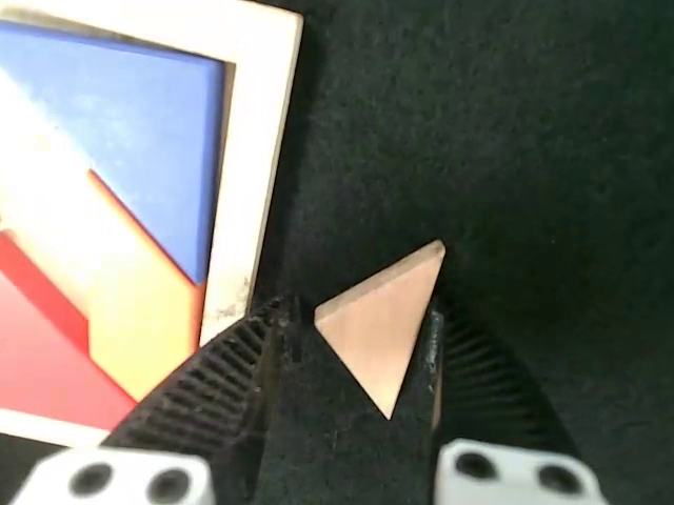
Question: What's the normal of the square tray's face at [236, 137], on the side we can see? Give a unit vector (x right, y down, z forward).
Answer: x=-0.05, y=0.44, z=-0.90

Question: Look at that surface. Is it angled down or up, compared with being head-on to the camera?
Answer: Down

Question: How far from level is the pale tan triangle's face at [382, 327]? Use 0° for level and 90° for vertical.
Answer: 1°

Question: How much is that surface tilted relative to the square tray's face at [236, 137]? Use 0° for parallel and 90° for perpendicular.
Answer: 2°

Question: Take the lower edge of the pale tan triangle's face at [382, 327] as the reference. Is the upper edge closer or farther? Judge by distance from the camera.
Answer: Closer

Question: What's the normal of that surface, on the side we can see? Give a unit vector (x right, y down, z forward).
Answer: x=-0.02, y=0.45, z=-0.89

